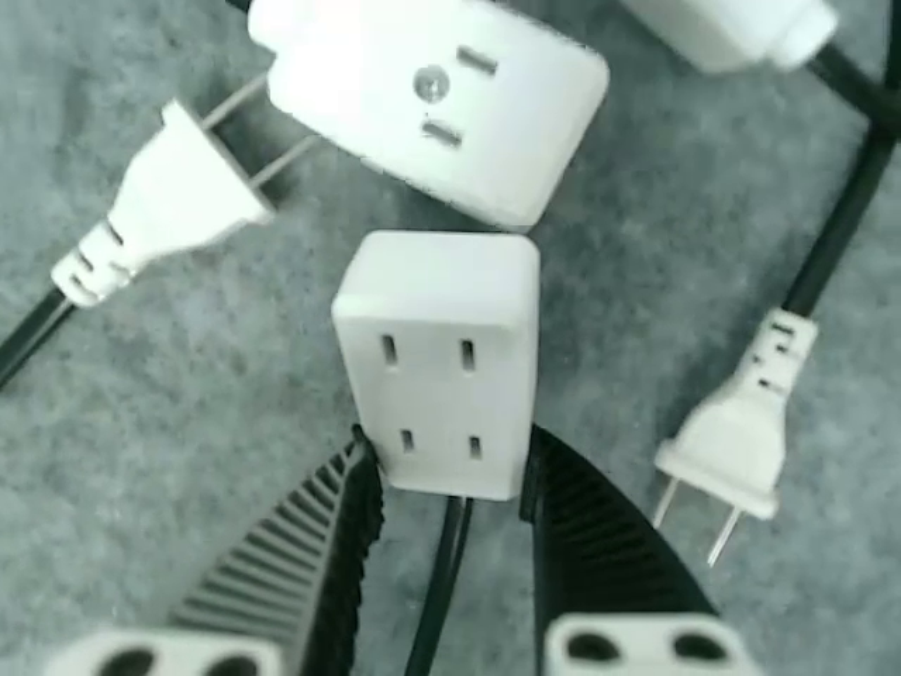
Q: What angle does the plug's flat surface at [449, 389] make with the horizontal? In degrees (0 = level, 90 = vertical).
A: 30 degrees
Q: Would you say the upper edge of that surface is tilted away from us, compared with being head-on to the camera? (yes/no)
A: no
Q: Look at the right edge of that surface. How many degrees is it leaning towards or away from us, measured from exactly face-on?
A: 13 degrees towards
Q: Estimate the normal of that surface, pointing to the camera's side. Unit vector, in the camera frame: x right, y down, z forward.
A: (-0.16, 0.64, -0.75)
